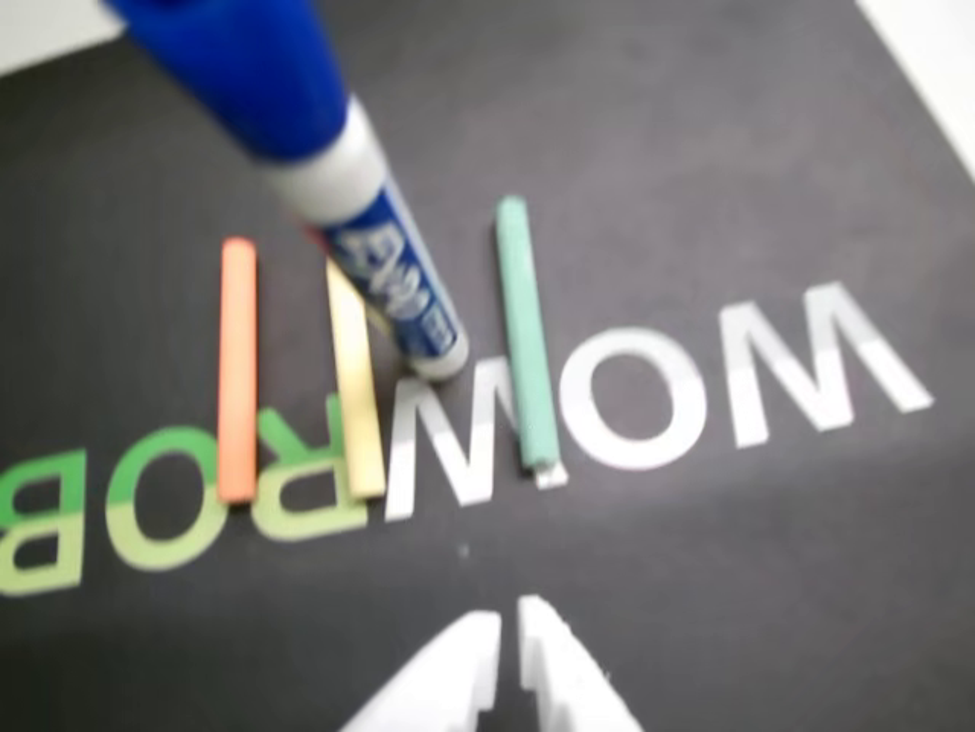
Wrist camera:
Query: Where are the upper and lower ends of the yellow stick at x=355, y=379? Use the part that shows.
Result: x=339, y=259 and x=370, y=498
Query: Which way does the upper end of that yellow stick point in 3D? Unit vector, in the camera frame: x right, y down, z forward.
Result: x=-0.20, y=-0.93, z=0.32
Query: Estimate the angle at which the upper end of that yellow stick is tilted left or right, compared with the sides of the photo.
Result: Left by 7 degrees
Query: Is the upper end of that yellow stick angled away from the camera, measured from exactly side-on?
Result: Yes
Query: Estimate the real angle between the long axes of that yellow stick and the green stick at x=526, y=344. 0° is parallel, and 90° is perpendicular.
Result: 6 degrees
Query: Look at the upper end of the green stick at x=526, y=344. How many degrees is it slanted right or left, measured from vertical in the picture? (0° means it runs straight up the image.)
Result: Left by 8 degrees
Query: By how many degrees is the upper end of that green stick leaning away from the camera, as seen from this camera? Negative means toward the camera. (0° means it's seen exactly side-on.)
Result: 22
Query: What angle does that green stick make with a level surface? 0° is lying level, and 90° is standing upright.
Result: 0 degrees
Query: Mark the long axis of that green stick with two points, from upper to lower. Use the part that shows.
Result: x=507, y=195 and x=545, y=488
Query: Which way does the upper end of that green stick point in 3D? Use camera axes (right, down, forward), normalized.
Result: x=-0.10, y=-0.94, z=0.32
